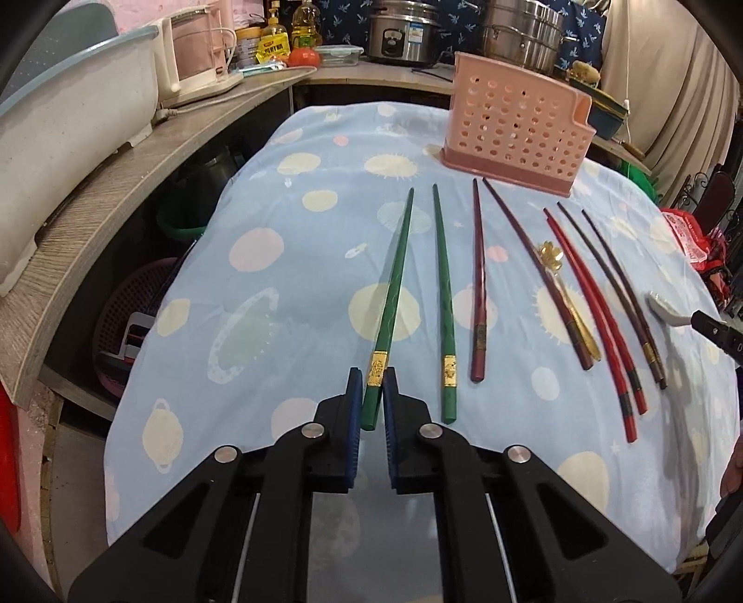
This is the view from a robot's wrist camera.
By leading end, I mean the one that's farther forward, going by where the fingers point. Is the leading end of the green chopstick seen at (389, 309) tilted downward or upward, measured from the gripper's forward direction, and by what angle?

up by 36 degrees

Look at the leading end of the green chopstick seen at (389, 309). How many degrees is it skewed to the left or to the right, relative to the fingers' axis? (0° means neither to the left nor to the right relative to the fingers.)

right by 13 degrees

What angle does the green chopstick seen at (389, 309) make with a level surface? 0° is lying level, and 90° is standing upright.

2 degrees

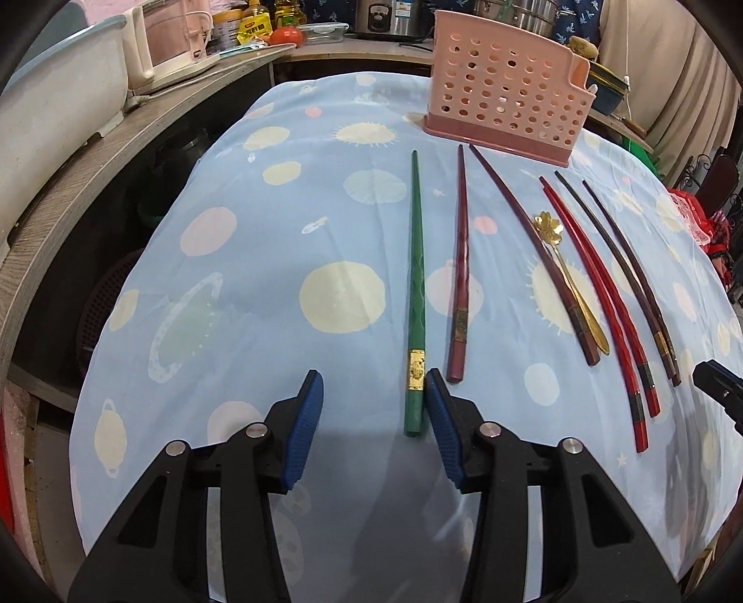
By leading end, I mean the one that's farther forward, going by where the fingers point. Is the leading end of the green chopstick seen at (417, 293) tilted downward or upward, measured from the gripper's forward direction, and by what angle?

up by 41 degrees

